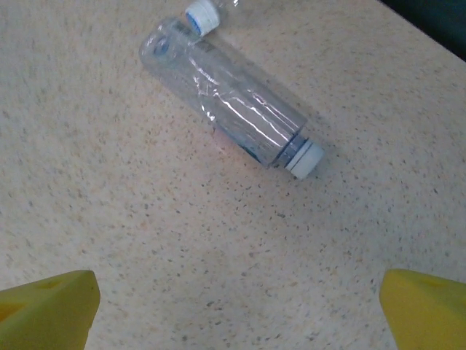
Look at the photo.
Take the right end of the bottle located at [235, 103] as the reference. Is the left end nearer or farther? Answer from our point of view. farther
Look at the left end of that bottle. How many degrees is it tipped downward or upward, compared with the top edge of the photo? upward by 40°
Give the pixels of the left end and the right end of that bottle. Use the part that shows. [149, 32] and [313, 168]
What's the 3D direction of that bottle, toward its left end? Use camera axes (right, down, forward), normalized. (-0.75, -0.65, 0.12)
